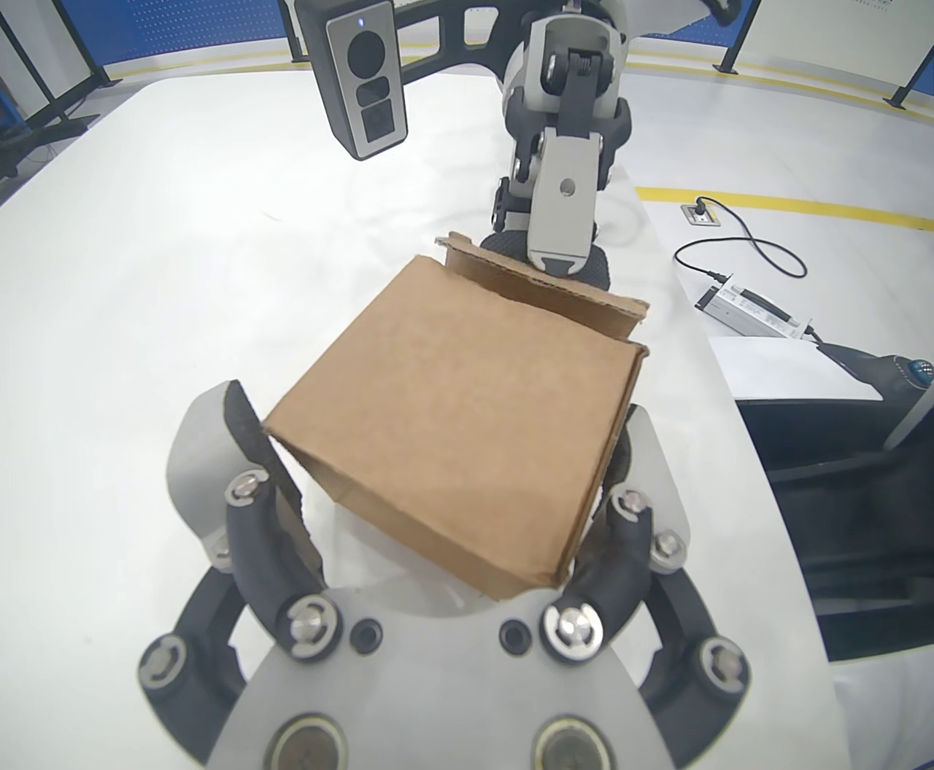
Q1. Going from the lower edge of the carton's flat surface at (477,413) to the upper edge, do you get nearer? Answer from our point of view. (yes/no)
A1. No

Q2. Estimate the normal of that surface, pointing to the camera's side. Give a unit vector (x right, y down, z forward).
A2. x=0.11, y=-0.52, z=-0.85

